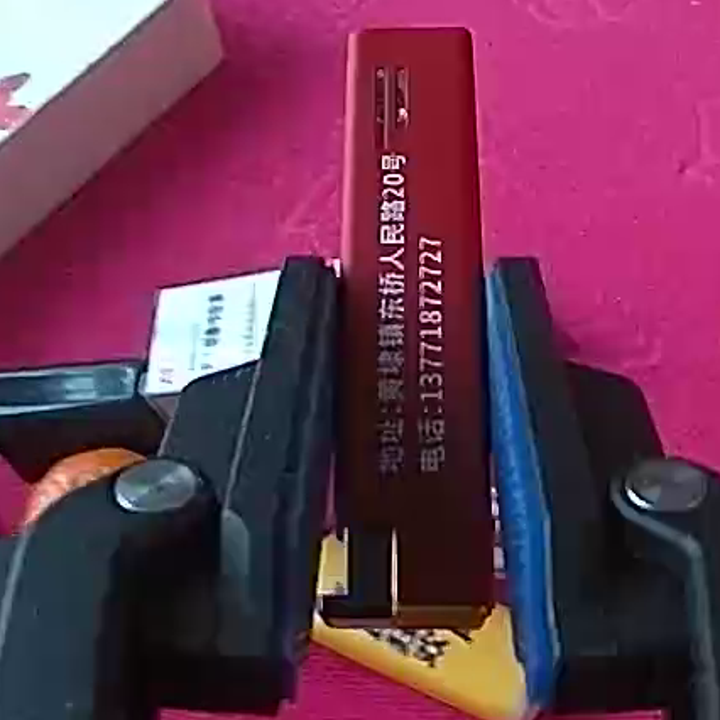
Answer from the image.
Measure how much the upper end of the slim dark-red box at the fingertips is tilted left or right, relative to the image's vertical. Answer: Left by 1°
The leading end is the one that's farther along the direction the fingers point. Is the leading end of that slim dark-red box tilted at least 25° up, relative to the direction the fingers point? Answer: Yes
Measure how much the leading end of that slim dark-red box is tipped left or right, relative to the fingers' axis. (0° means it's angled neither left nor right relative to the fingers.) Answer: Left by 1°
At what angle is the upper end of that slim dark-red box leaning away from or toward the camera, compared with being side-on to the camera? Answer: Away from the camera by 26°
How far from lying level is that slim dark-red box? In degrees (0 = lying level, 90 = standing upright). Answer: 13°
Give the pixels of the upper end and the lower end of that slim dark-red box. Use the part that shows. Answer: (405, 27) and (421, 630)
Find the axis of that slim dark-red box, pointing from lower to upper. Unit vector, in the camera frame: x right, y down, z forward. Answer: (0.00, -0.93, 0.38)
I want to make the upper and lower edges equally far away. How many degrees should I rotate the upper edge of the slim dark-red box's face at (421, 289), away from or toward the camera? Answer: Turn it toward the camera by 26°
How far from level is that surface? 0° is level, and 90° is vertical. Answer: 19°
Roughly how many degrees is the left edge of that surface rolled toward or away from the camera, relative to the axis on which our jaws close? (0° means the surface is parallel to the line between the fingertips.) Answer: 0°
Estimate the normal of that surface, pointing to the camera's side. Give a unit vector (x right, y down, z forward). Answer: (-0.03, -0.38, -0.93)
